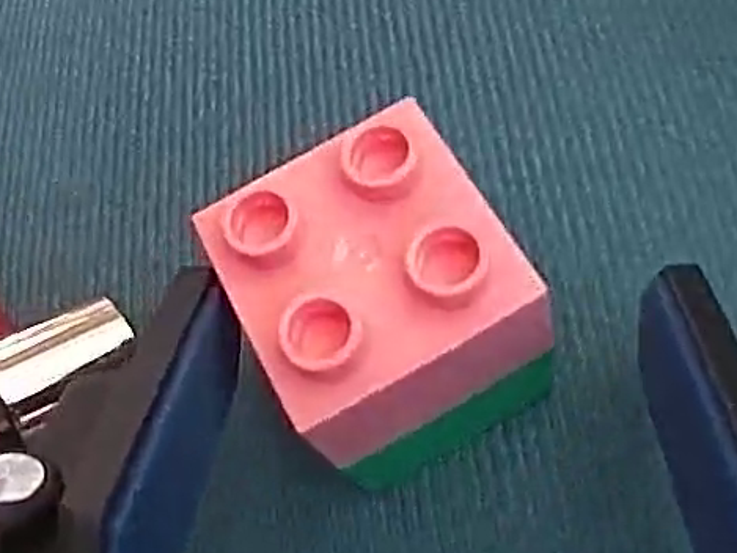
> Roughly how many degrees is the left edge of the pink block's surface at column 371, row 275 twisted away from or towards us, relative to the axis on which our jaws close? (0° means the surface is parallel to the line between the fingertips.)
Away from us by 5°.
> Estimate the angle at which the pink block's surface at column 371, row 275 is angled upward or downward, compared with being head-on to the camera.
Upward by 21°.
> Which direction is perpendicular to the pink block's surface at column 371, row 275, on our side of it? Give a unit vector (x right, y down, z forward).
x=-0.14, y=-0.36, z=-0.92
